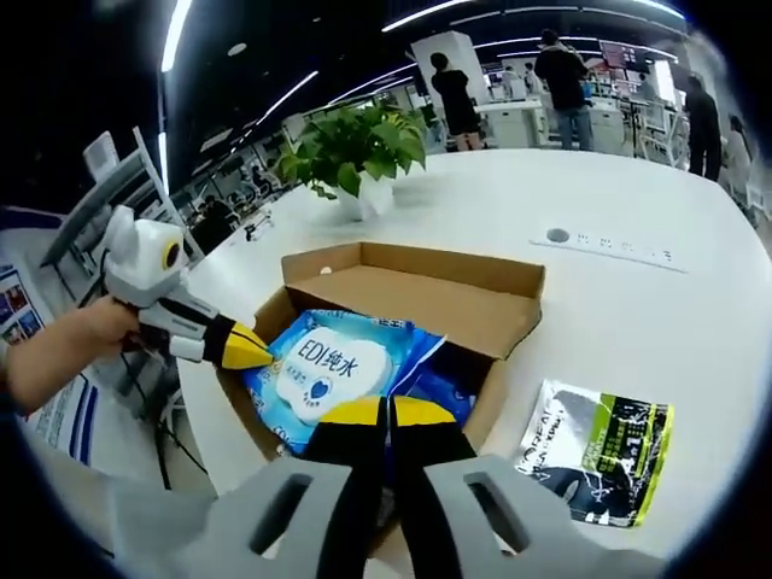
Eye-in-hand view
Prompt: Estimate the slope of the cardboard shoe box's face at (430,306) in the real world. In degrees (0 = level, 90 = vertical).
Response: 29°.

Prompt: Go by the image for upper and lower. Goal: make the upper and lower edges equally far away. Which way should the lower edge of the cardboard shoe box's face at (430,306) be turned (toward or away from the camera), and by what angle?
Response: Turn it away from the camera by 69°.

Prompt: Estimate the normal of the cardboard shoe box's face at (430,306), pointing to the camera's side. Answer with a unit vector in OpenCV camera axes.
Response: (-0.02, -0.95, -0.30)

